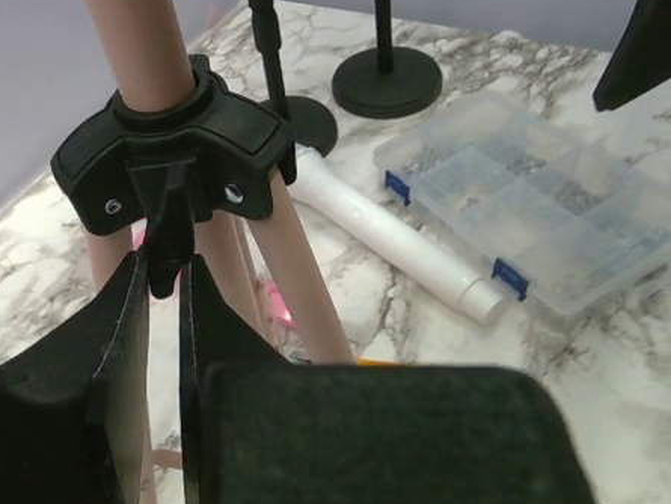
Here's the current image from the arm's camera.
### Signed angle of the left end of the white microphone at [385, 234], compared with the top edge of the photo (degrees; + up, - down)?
36

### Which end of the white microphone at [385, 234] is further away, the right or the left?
Left.

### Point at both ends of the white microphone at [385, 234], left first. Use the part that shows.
[285, 161] and [497, 315]

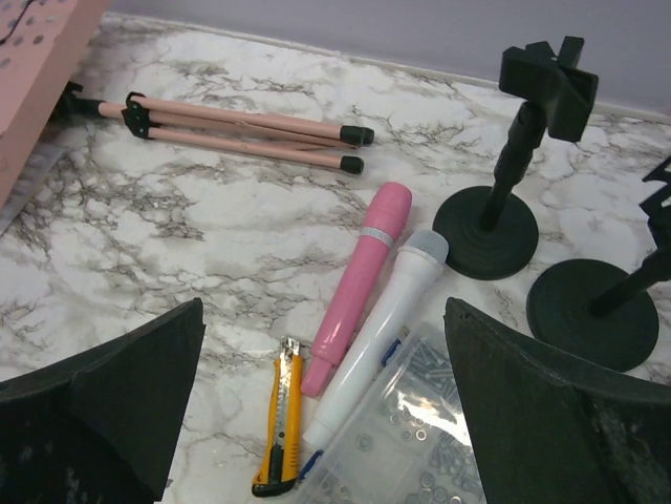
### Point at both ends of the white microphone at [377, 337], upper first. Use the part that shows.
[436, 232] and [313, 448]

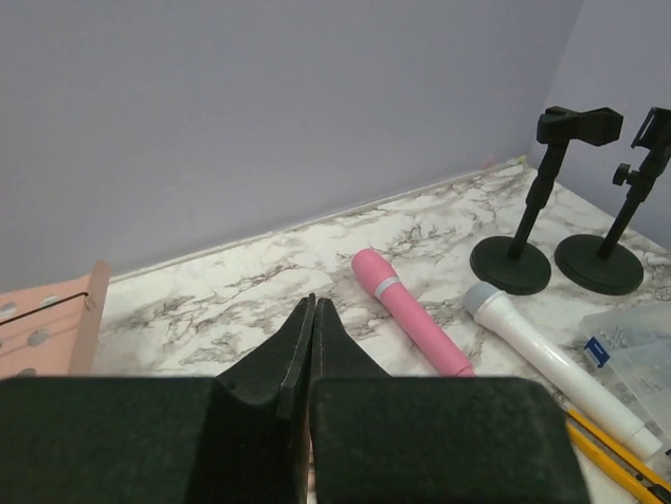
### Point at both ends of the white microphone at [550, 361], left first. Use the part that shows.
[471, 287] and [652, 454]

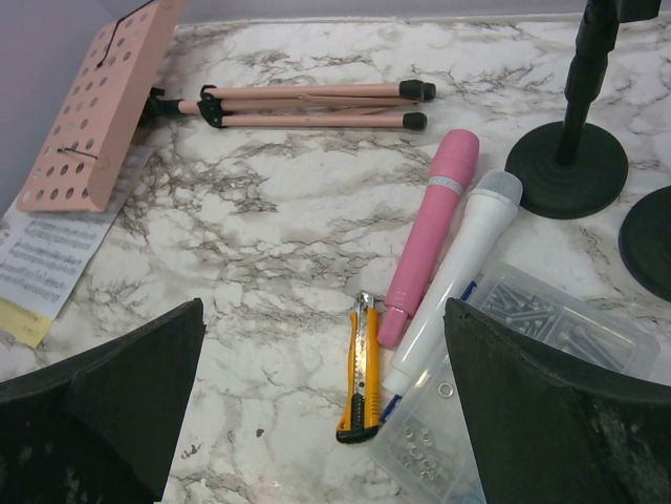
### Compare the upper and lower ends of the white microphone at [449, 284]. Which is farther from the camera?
Upper.

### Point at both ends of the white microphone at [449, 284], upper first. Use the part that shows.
[510, 174] and [390, 391]

